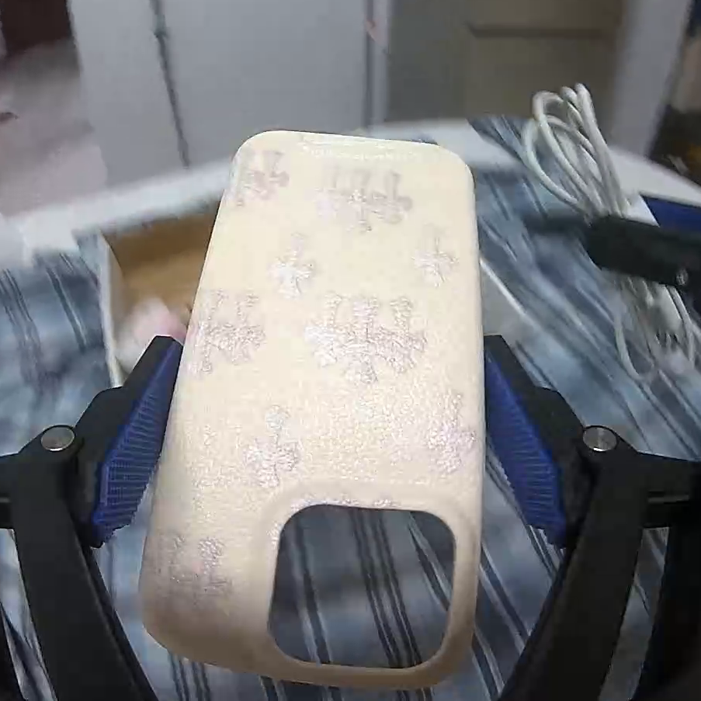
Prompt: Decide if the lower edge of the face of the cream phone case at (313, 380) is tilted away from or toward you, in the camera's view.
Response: Toward me

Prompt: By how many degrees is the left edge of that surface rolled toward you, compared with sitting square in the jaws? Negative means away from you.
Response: -2

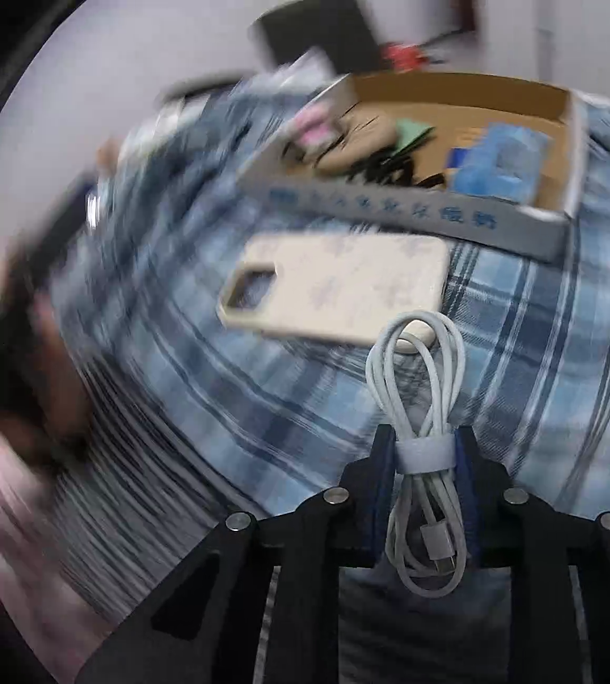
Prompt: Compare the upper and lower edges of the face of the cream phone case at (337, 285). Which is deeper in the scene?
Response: The upper edge

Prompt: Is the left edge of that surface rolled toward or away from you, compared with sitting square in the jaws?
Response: Away from me

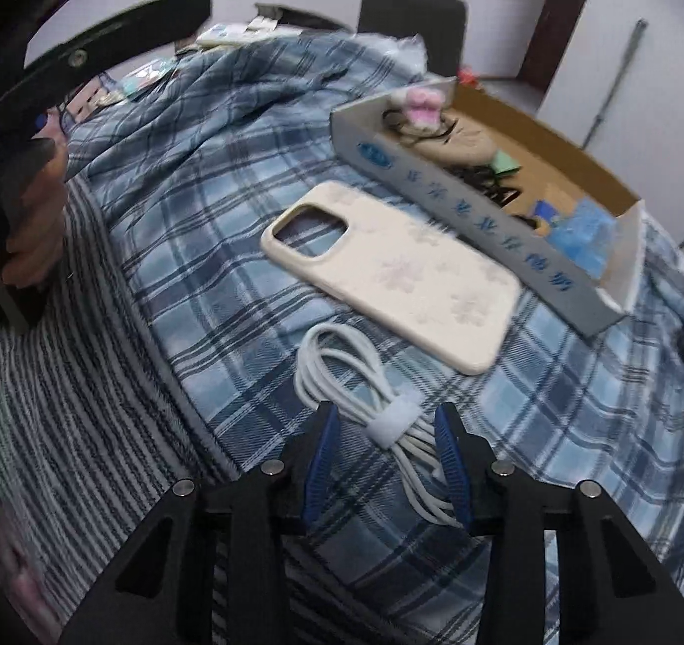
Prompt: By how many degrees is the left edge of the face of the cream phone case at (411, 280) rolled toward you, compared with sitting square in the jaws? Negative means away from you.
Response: 6

